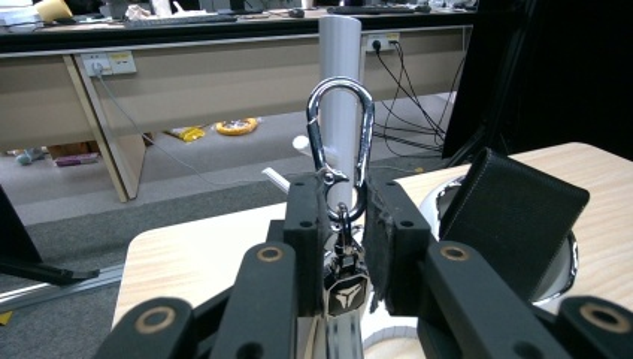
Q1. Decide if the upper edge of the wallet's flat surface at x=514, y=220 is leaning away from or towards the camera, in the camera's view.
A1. towards

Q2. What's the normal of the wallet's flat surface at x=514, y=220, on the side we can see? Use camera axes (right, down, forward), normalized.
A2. x=-0.02, y=0.16, z=-0.99

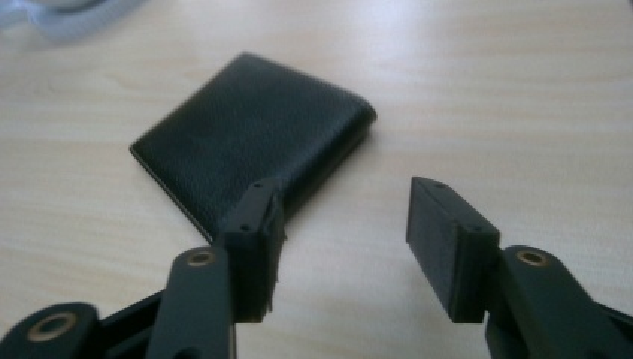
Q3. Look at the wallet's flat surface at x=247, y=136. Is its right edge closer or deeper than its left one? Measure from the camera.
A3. closer

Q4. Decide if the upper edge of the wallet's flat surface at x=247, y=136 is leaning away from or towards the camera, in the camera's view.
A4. away

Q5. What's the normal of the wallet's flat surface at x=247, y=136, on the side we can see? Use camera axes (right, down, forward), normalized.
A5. x=-0.25, y=-0.47, z=-0.84

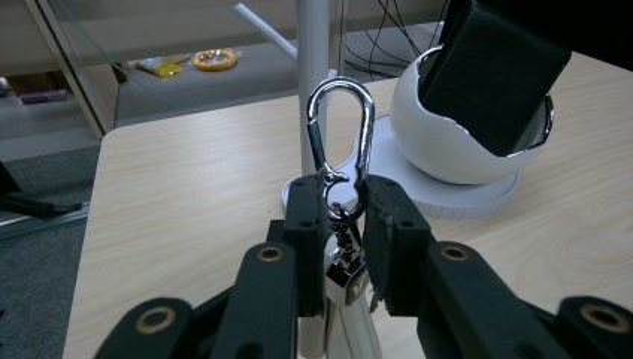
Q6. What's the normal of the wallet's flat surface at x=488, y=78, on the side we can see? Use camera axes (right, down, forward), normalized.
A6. x=0.02, y=0.31, z=-0.95

